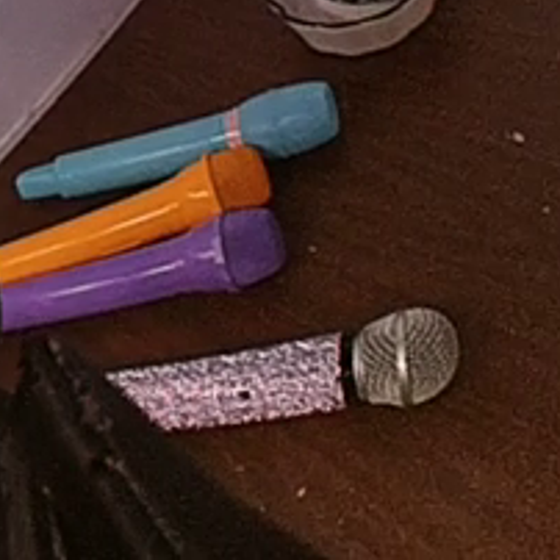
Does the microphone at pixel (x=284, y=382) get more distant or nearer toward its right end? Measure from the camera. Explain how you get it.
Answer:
Ends: right (x=458, y=350); left (x=109, y=402)
Axis, left to right (right, down, forward): [0.95, -0.15, -0.26]
Result: nearer
